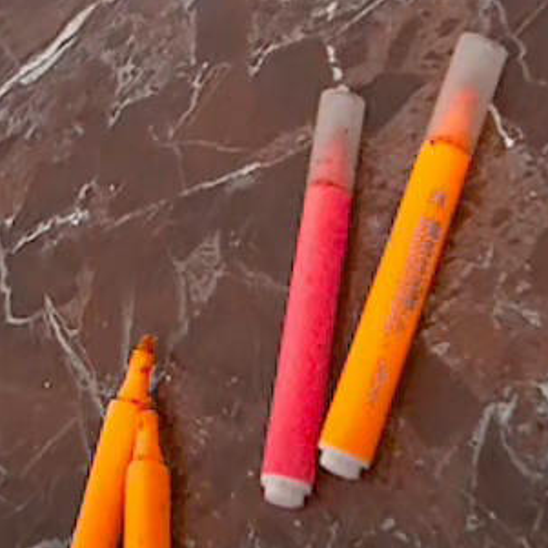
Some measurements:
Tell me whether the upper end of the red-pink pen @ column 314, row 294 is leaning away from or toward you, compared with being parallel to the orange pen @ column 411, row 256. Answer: away from me
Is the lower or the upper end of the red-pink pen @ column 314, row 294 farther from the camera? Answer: the upper end
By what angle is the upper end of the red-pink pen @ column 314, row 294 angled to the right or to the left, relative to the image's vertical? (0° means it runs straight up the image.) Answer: 9° to the right
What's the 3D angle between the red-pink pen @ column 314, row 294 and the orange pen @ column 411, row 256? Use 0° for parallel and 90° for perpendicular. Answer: 16°
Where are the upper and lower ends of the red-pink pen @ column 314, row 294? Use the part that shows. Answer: column 345, row 88 and column 281, row 506
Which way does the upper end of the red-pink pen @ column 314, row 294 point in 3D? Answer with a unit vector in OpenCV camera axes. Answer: (0.17, -0.90, 0.41)
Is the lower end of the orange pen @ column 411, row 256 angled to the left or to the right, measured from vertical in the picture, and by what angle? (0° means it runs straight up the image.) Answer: 19° to the left
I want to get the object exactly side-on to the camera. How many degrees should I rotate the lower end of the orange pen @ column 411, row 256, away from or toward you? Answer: turn it 15° away from me
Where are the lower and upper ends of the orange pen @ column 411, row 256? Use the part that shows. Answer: column 335, row 474 and column 486, row 38
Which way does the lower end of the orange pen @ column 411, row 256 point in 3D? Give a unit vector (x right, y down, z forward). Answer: (-0.37, 0.91, -0.21)
